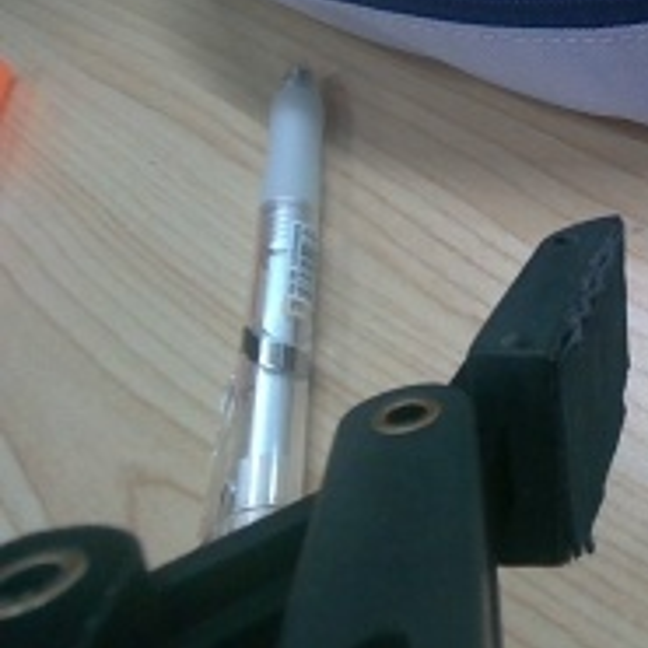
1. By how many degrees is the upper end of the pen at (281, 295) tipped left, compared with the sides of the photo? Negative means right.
-6
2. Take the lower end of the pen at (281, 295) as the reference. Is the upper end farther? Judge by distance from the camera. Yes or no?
yes
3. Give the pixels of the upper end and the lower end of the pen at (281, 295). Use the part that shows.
(304, 71) and (257, 534)
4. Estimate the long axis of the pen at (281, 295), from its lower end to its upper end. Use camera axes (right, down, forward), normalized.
(0.02, -0.82, 0.57)
